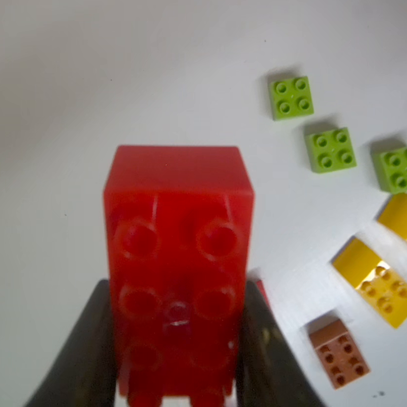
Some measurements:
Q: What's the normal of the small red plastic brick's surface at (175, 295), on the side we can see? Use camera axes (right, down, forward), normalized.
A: [0.07, 0.52, -0.85]
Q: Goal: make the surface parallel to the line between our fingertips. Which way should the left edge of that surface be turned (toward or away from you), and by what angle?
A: 0 degrees
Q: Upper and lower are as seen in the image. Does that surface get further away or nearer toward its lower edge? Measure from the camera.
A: further away
